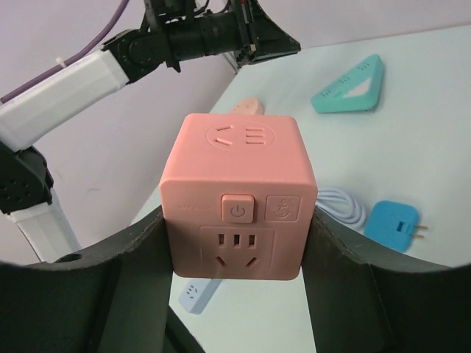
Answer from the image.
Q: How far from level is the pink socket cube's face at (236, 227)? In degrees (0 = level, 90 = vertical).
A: 72°.
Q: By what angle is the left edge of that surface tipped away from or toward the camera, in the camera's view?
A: Away from the camera by 3°.
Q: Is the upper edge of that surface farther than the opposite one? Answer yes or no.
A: No.
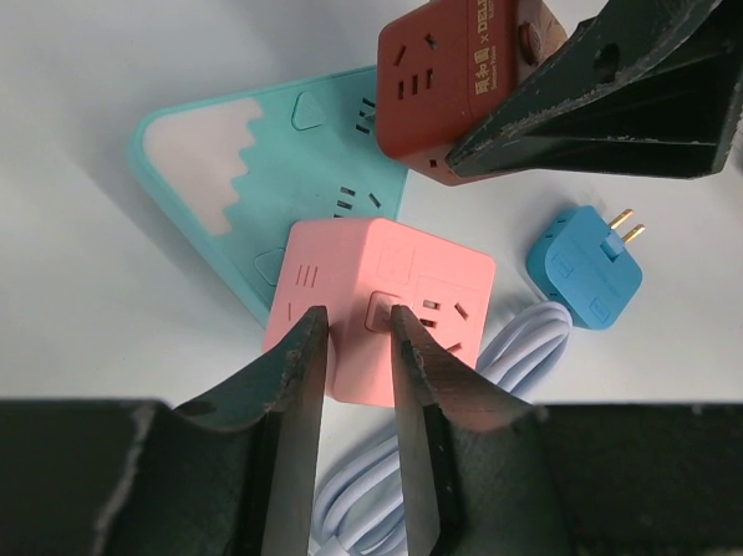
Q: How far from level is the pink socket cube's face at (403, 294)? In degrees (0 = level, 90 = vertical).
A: 12°.
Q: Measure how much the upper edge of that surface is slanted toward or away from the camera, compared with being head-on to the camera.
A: Toward the camera by 5°.
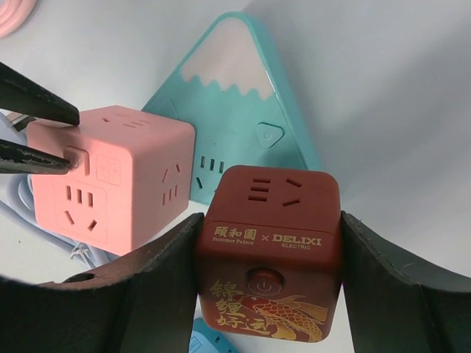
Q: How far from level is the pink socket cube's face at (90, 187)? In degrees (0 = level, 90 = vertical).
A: 12°.
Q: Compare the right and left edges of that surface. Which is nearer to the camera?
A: The right edge.
